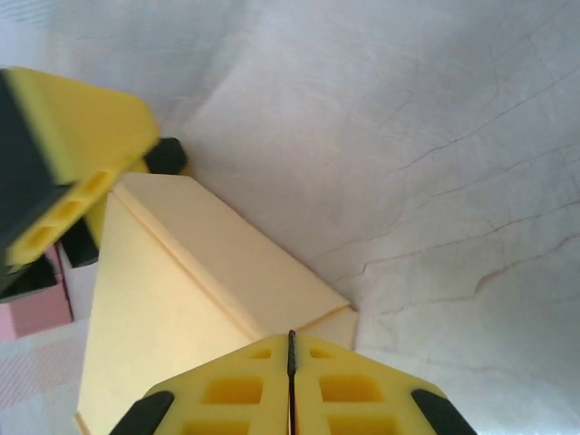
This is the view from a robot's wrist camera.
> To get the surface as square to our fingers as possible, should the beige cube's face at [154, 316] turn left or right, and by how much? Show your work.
Normal (right, down, forward): x=-0.60, y=0.13, z=-0.79
Fingers: x=-0.01, y=-0.44, z=0.90
Result: turn it 38° right
